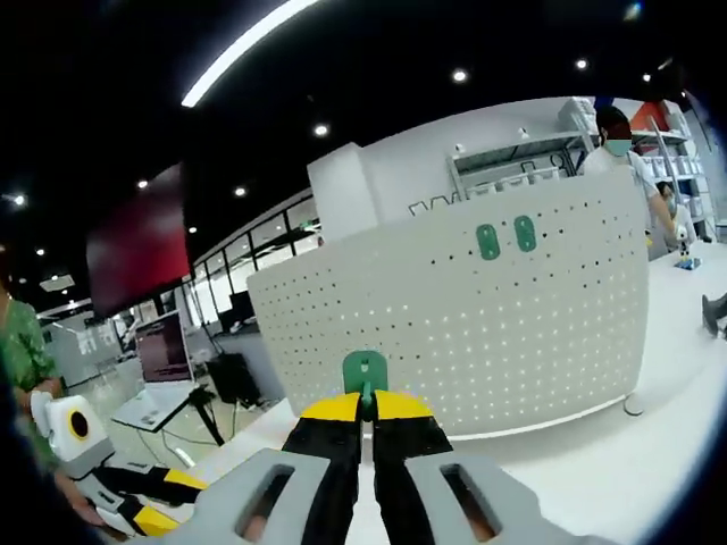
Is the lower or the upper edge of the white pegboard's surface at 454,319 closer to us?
the upper edge
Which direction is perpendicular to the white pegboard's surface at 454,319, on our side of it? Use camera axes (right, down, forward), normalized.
x=-0.42, y=0.15, z=-0.90
